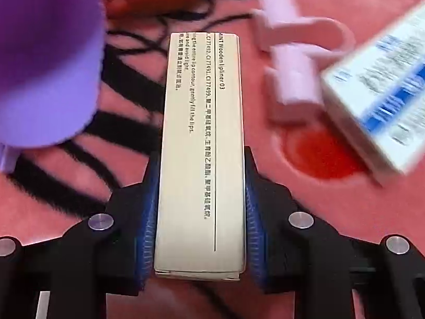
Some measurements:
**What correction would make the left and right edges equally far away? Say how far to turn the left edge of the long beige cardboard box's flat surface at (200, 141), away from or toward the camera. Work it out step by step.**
Normal (right, down, forward): [-0.03, -0.30, -0.95]
Result: Turn it toward the camera by 4°.

